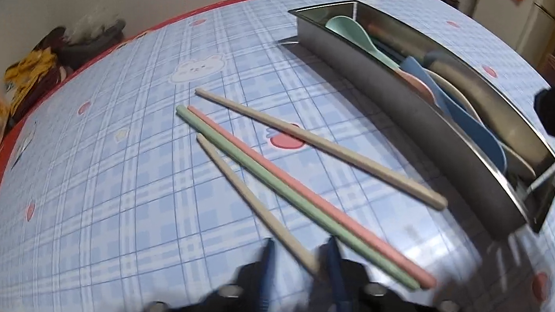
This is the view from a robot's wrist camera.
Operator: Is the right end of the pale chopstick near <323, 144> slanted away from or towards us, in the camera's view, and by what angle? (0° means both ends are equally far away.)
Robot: 23 degrees towards us
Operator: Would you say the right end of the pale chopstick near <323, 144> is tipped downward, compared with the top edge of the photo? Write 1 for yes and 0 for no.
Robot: 1
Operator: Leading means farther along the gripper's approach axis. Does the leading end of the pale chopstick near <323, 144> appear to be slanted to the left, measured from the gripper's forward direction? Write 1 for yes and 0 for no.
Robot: 1
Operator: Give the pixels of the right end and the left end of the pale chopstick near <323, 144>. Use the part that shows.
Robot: <446, 207> and <195, 91>
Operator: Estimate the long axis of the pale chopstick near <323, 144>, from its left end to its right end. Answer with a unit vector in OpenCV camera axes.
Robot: x=0.81, y=0.41, z=-0.42
